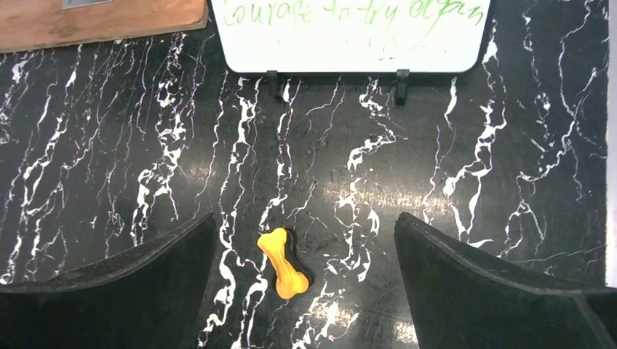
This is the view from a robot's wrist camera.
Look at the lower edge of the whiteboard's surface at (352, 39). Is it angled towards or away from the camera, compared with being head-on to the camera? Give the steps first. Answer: Normal (right, down, forward): x=-0.25, y=0.61, z=-0.75
Result: Away
